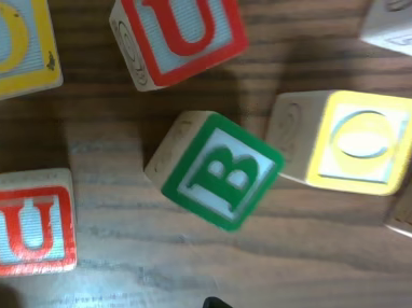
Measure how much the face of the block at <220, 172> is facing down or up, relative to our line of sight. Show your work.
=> Normal (right, down, forward): [0.32, 0.13, -0.94]
Result: 11° down.
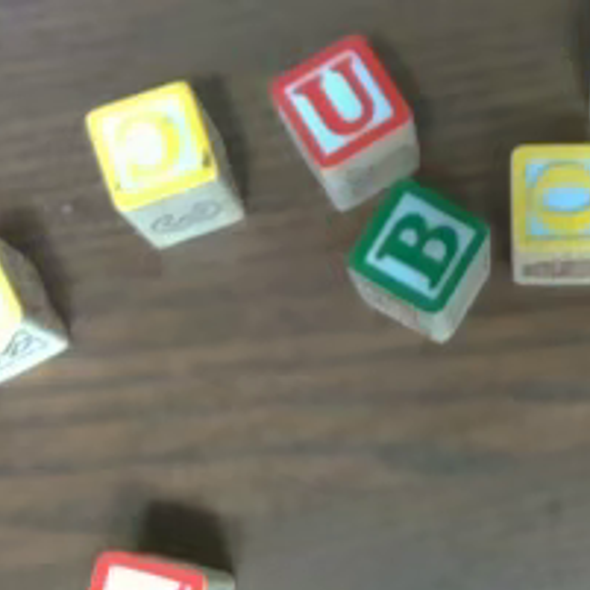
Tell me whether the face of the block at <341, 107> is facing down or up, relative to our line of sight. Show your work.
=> Normal (right, down, forward): [-0.20, -0.27, -0.94]
Result: Up.
